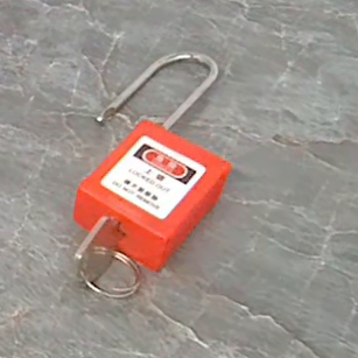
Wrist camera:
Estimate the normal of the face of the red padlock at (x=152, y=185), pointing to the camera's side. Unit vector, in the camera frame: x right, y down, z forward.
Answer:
(0.18, -0.65, -0.74)
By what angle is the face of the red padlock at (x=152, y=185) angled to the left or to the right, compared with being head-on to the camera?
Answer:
to the right by 12 degrees
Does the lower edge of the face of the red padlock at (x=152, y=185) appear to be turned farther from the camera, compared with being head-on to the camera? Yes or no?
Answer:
no
